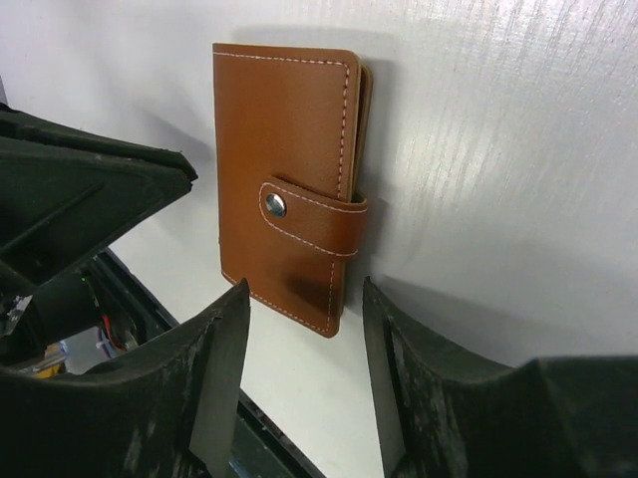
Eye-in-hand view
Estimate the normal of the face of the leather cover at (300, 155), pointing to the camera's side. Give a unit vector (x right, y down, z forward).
x=-0.66, y=0.30, z=-0.69
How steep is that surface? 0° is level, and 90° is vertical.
2 degrees
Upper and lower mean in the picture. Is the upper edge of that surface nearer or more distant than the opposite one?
nearer
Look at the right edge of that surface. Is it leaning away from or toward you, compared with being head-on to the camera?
toward
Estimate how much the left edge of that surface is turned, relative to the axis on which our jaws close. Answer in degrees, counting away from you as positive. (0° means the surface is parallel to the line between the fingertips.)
41
